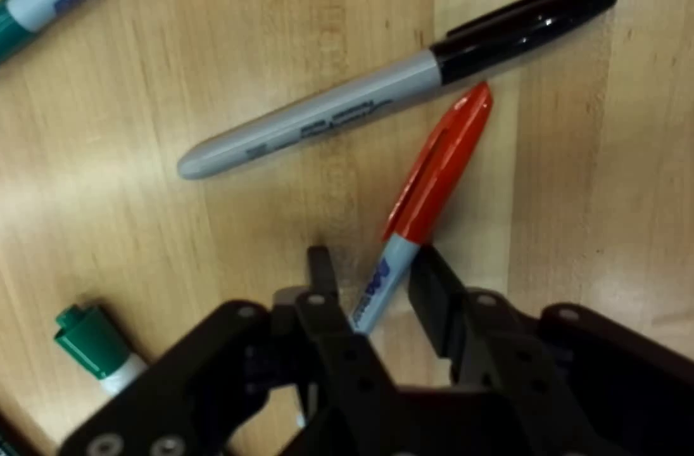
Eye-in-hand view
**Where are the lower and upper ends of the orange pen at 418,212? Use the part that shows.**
358,331 and 482,81

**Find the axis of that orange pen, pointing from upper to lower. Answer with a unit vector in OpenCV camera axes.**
x=-0.40, y=0.88, z=0.24

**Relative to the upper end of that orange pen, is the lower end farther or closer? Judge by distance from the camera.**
farther

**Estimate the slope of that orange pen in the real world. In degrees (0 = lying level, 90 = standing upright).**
3°

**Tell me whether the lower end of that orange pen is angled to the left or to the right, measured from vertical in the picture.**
left

